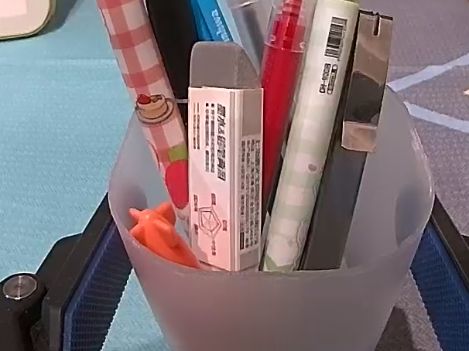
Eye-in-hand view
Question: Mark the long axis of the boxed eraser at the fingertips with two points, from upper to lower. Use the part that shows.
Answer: column 225, row 42 and column 227, row 272

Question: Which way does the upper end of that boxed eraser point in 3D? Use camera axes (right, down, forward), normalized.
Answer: [0.00, -0.96, -0.27]

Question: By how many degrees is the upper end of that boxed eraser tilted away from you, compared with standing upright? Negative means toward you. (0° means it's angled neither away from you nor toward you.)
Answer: 29

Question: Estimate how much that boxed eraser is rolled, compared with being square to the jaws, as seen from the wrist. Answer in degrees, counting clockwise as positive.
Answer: 0

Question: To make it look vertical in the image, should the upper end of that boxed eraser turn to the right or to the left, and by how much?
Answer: 0 degrees

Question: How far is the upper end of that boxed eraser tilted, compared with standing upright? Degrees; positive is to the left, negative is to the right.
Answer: -6

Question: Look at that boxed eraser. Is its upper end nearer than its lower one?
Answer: Yes

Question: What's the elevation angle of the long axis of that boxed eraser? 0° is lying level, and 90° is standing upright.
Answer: 60 degrees

